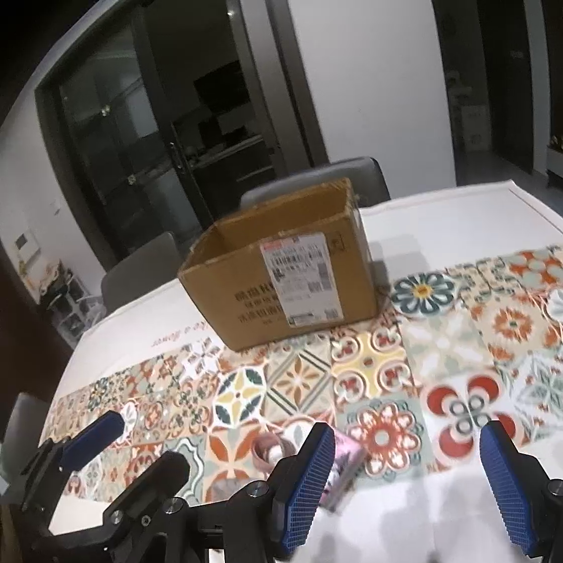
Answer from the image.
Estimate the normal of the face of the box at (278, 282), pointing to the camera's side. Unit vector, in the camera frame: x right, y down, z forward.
(-0.16, 0.59, -0.79)
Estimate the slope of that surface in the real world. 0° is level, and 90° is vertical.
90 degrees
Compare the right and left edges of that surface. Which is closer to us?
The right edge
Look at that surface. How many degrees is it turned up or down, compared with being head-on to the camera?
Down by 37 degrees
